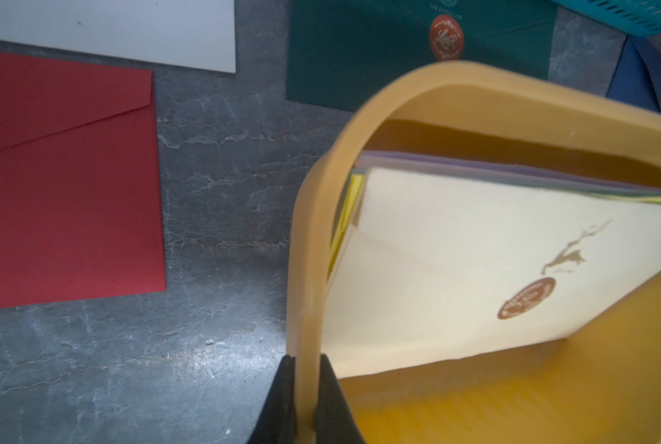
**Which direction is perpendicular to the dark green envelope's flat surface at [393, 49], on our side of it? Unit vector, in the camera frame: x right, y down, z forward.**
(0.38, 0.09, -0.92)

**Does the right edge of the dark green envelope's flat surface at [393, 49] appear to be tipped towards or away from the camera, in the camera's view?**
Away from the camera

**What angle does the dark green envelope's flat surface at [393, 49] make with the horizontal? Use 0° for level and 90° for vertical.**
0°

